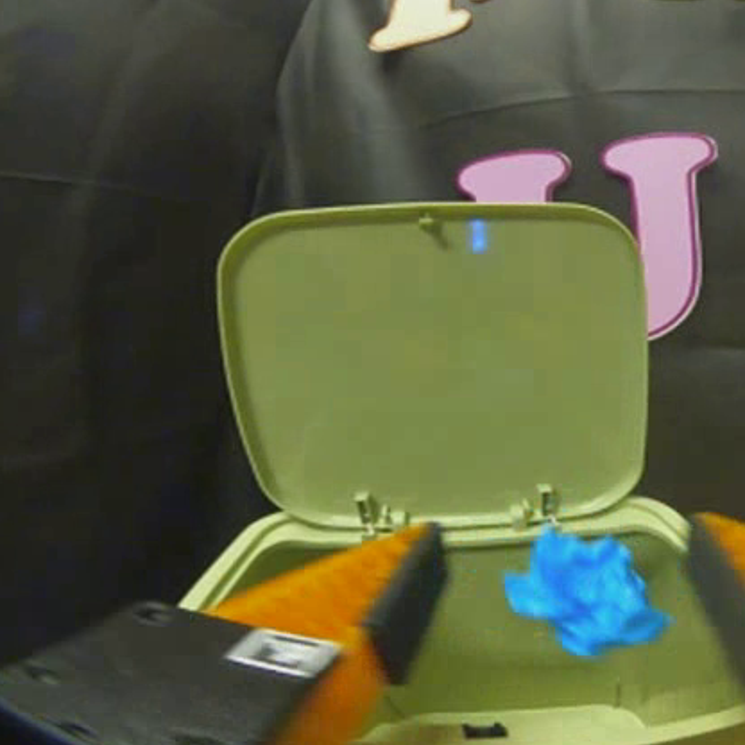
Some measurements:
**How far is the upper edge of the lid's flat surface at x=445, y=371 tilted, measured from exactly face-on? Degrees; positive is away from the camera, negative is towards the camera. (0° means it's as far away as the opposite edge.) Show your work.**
Normal (right, down, forward): (-0.14, 0.22, -0.96)
Result: -13

